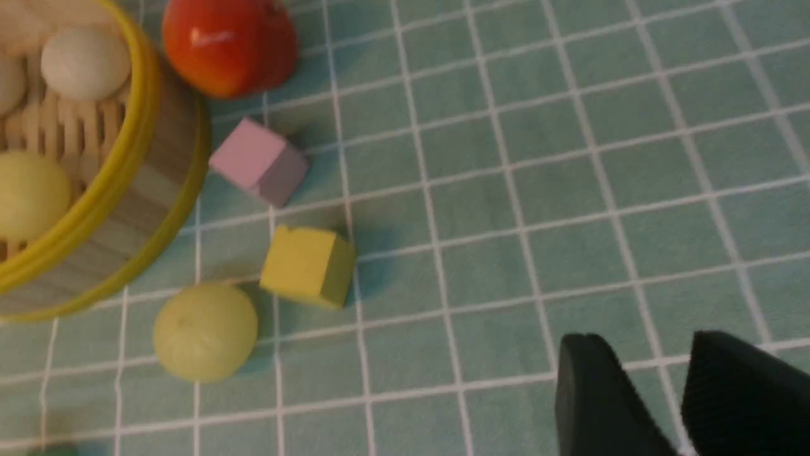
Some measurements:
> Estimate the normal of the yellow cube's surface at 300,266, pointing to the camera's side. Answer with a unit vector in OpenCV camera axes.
(-0.25, -0.33, -0.91)
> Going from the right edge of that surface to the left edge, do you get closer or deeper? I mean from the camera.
deeper
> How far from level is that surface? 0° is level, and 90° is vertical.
3°
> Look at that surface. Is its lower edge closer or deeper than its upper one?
closer
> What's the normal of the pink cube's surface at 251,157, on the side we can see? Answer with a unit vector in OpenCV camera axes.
(-0.23, -0.37, -0.90)
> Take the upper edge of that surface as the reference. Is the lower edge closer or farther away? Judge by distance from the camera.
closer
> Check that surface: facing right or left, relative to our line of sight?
left
